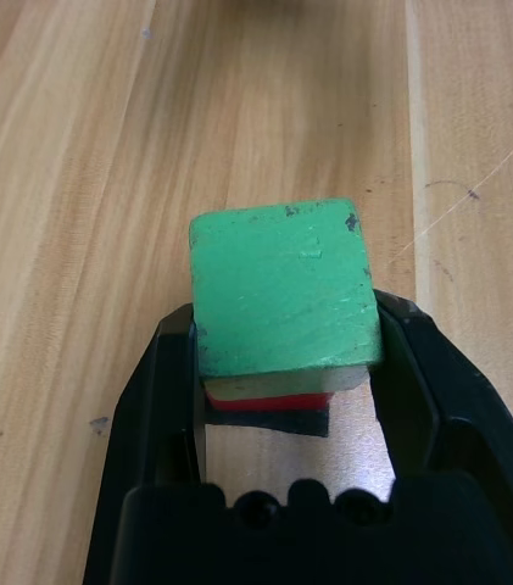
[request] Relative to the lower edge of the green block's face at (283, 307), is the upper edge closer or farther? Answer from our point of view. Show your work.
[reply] Normal (right, down, forward): [-0.03, -0.33, -0.94]
Result: Farther.
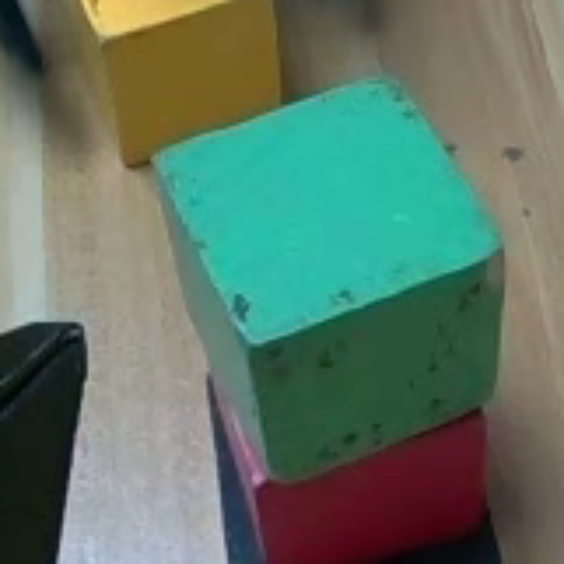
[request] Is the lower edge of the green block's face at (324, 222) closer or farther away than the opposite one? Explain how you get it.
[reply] Normal (right, down, forward): [-0.10, -0.63, -0.77]
Result: Closer.
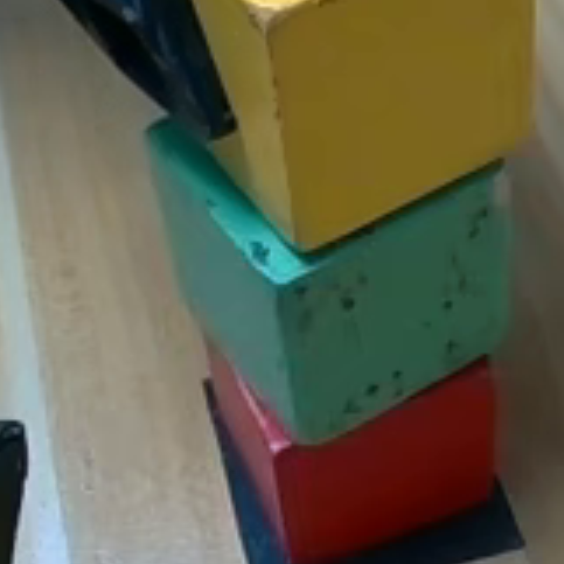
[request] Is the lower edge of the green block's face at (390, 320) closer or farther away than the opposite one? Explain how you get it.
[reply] Normal (right, down, forward): [0.47, 0.56, -0.68]
Result: Farther away.
